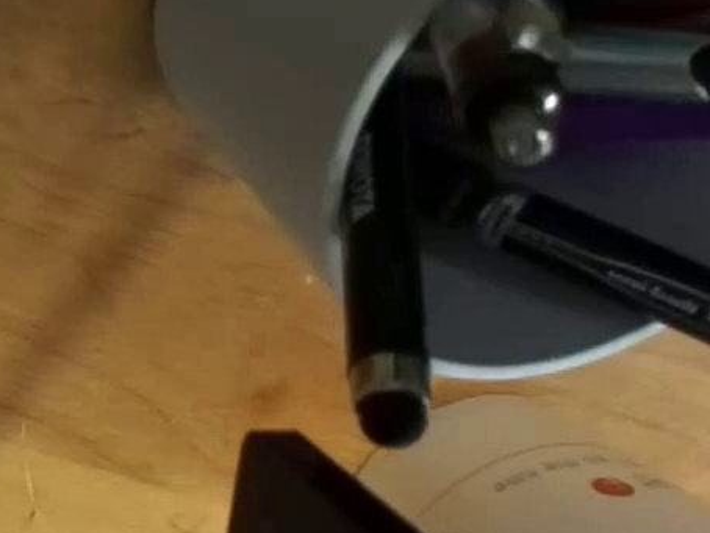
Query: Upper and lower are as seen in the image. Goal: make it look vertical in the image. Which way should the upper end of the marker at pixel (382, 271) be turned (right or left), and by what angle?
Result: Turn it right by 3 deg.
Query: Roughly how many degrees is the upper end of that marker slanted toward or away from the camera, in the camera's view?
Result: Away by 43 deg.
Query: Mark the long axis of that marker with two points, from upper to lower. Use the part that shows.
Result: (374, 94) and (390, 447)
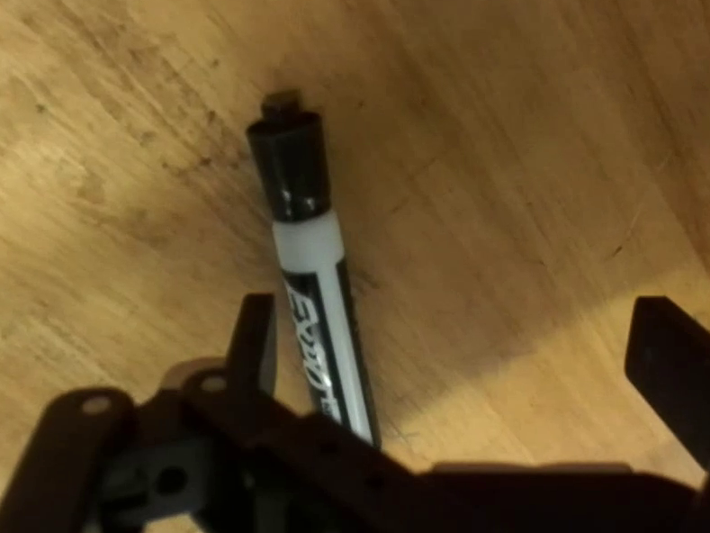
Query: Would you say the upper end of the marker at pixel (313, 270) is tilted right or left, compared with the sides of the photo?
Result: Left.
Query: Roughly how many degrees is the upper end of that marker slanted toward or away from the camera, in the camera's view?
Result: Toward by 28 deg.
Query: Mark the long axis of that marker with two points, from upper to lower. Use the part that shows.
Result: (275, 94) and (352, 452)
